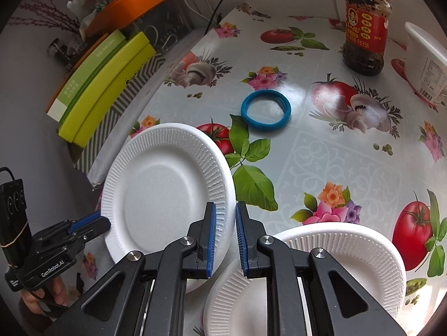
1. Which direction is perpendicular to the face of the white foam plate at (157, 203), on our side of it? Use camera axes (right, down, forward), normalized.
[-0.36, -0.32, -0.88]
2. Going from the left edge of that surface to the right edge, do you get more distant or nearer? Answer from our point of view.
Nearer
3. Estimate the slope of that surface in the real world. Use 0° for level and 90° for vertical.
3 degrees
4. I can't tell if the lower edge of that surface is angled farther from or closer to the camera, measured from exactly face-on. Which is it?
Closer
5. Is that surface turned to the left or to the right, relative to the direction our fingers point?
Left
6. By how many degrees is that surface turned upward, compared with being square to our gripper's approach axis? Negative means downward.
37
